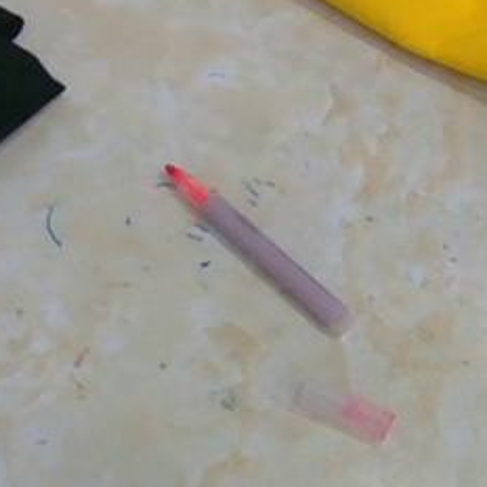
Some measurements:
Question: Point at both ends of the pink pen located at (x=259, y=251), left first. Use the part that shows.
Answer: (x=165, y=167) and (x=346, y=329)

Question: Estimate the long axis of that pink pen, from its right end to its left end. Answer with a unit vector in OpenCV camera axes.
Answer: (-0.67, -0.65, 0.36)

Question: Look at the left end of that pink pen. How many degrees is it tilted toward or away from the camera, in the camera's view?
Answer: 21 degrees away

